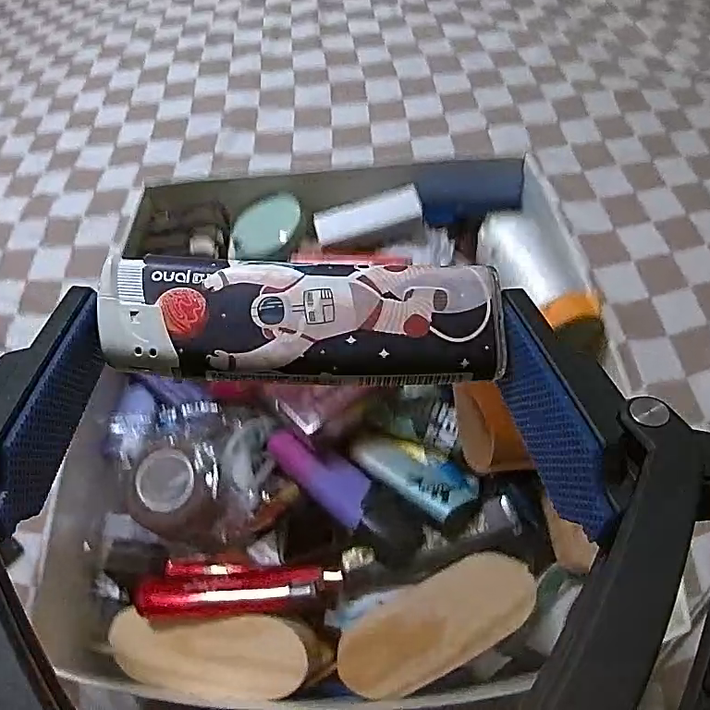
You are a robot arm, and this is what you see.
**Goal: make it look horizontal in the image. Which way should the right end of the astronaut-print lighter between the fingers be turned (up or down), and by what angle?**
Turn it up by 2 deg

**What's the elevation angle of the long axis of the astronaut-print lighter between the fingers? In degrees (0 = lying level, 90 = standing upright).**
7 deg

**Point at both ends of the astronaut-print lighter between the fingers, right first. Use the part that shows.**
(505, 324) and (97, 308)

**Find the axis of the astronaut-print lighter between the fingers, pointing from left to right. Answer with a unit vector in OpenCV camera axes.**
x=1.00, y=0.03, z=0.08

